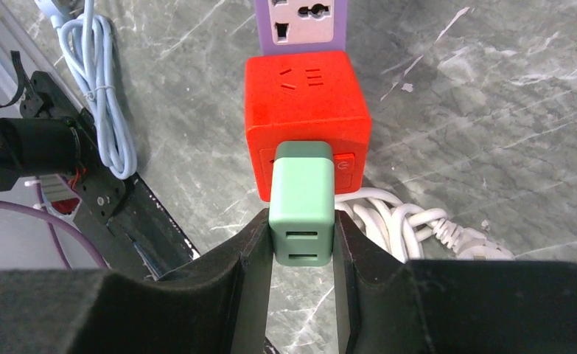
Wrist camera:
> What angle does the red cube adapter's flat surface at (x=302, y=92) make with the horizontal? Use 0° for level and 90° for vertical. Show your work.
Normal (right, down, forward): x=-0.07, y=-0.61, z=-0.79
Up: x=-0.46, y=0.12, z=-0.88
Result: 50°
